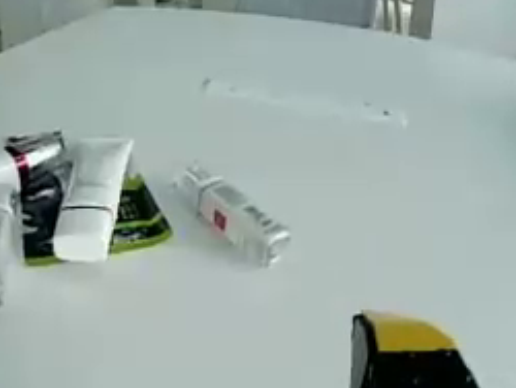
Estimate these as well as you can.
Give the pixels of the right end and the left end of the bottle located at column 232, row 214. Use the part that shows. column 280, row 254 and column 183, row 174
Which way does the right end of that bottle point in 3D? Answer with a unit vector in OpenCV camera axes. (0.66, 0.48, -0.58)
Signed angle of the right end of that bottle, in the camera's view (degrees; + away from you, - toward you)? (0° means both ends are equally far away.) -37
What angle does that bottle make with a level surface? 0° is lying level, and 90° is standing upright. 1°.
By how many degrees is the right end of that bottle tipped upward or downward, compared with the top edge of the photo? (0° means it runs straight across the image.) Downward by 40°.
